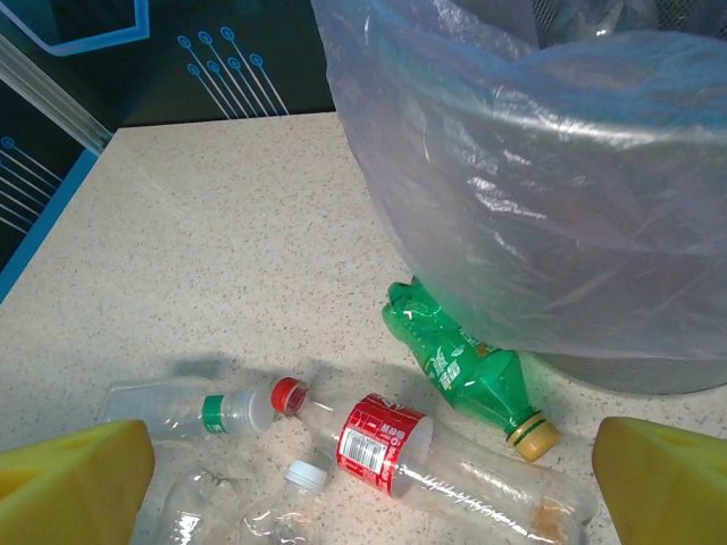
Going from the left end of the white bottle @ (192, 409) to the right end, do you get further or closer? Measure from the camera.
closer
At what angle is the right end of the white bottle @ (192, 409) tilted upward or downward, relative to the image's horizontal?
down by 8°
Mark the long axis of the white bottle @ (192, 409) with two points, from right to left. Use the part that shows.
(272, 420) and (103, 396)
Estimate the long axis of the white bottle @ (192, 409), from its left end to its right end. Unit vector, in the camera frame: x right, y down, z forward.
x=0.95, y=0.01, z=-0.31
